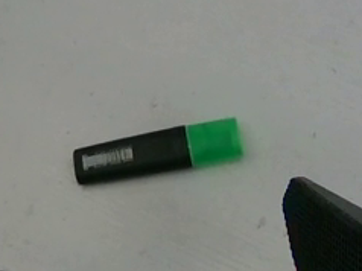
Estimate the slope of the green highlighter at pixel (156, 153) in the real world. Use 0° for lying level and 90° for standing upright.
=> 2 degrees
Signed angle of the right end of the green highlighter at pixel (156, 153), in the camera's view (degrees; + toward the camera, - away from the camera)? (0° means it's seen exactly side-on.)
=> 5
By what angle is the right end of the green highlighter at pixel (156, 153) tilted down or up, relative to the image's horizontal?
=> 11 degrees up
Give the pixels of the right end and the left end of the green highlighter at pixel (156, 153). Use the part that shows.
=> (239, 137) and (74, 168)
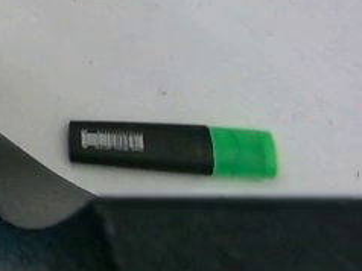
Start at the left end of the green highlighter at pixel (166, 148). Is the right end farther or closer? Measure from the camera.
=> Farther
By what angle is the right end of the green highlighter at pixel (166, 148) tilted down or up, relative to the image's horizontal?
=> 5 degrees down
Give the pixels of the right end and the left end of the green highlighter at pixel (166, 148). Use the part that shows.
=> (277, 157) and (68, 140)
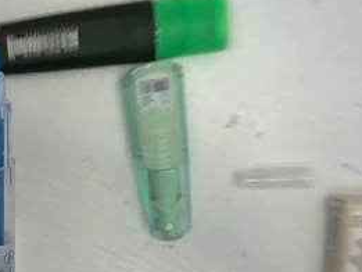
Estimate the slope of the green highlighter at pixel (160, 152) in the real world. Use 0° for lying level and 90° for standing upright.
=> 3 degrees
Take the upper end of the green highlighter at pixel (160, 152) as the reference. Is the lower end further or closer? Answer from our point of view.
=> Further
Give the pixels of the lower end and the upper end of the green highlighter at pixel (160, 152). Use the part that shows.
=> (170, 239) and (150, 63)
